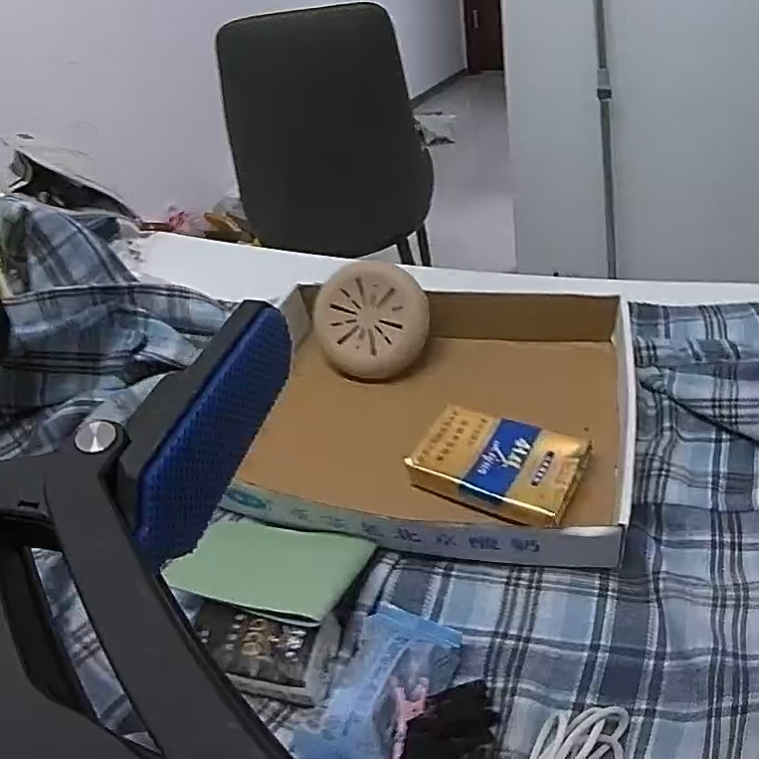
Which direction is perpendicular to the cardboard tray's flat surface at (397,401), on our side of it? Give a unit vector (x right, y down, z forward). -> (-0.20, -0.73, -0.65)
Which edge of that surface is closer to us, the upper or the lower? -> Lower
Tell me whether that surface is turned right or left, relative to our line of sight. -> Left
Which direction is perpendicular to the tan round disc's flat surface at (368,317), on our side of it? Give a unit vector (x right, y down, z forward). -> (-0.31, -0.05, -0.95)
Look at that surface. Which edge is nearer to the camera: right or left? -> Right
